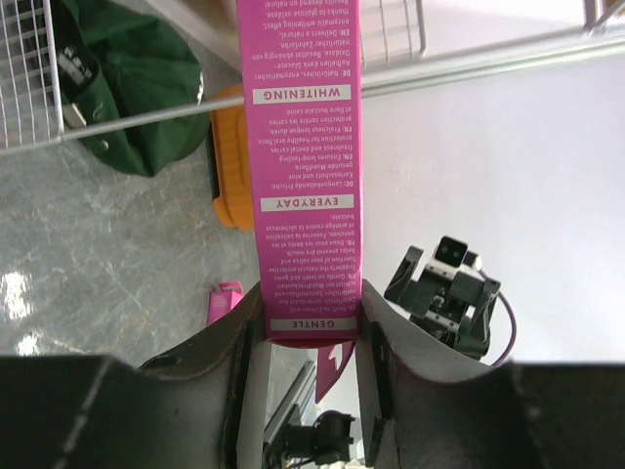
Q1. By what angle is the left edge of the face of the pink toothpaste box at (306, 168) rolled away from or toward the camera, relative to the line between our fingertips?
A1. 0°

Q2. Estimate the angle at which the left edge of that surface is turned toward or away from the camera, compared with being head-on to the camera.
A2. 2° away from the camera

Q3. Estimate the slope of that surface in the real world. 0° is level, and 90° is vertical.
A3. 79°

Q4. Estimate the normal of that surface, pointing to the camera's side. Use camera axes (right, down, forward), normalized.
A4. x=-0.02, y=0.23, z=-0.97

